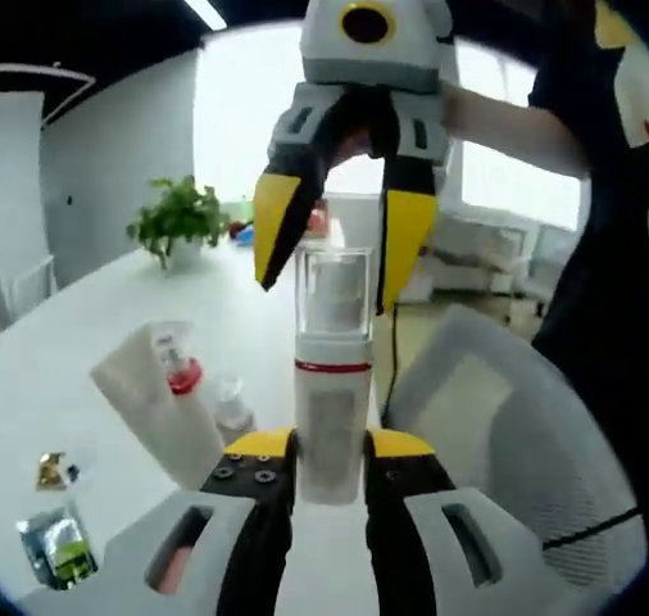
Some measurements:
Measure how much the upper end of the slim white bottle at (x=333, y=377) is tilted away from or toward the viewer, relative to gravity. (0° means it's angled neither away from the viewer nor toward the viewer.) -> Away by 18 degrees
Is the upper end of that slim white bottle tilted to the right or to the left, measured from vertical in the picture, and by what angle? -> Right by 3 degrees
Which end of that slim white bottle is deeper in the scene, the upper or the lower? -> Lower
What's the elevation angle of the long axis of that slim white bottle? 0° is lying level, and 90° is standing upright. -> 72 degrees
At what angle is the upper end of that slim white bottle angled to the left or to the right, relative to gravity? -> 0 degrees
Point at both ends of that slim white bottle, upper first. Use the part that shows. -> (x=338, y=249) and (x=325, y=503)
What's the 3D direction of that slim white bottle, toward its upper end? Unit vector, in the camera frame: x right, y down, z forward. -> x=0.03, y=-0.99, z=-0.13
